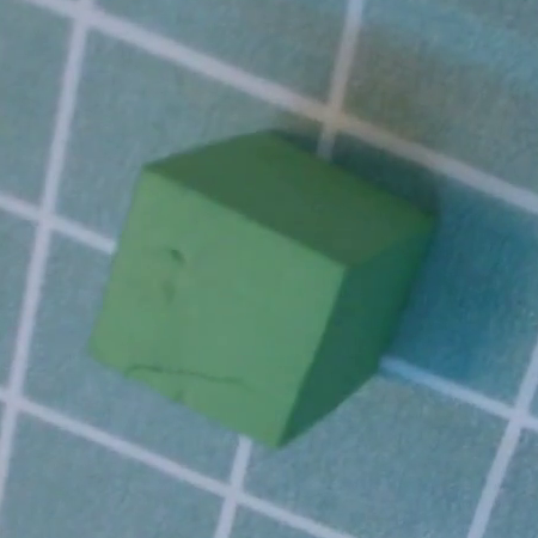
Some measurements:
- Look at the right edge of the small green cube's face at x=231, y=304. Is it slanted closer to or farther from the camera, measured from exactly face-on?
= Closer.
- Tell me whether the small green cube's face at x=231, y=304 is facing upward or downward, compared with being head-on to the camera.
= Down.
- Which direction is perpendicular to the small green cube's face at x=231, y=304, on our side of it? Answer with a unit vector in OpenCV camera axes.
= x=-0.50, y=0.26, z=-0.83
